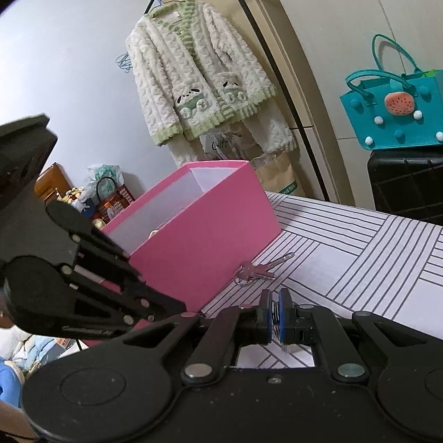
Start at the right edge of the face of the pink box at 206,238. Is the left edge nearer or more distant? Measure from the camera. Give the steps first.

Normal (right, down, forward): [0.49, 0.16, -0.85]
Result: nearer

